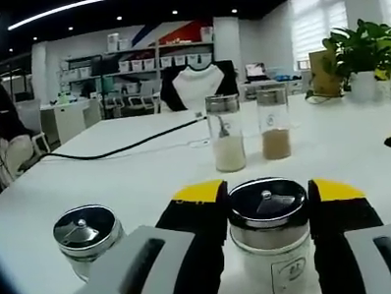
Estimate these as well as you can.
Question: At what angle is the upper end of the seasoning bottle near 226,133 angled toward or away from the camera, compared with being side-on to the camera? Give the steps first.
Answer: Ends: upper 221,95; lower 232,171
Axis, lower to upper (right, down, forward): x=-0.17, y=-0.94, z=-0.31
Result: 16 degrees toward the camera

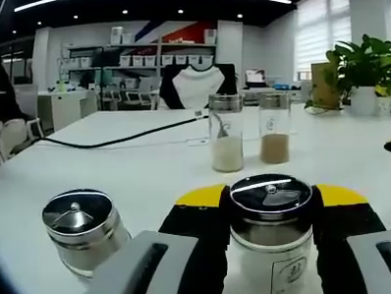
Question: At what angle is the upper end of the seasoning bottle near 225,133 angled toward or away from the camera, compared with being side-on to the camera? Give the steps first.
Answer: Ends: upper 225,94; lower 227,171
Axis, lower to upper (right, down, forward): x=-0.05, y=-0.95, z=-0.30
Result: 14 degrees toward the camera

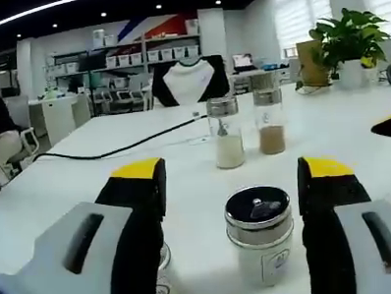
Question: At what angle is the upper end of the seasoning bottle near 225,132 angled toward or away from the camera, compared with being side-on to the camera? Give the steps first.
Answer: Ends: upper 218,97; lower 233,167
Axis, lower to upper (right, down, forward): x=-0.23, y=-0.91, z=-0.35
Result: 19 degrees toward the camera

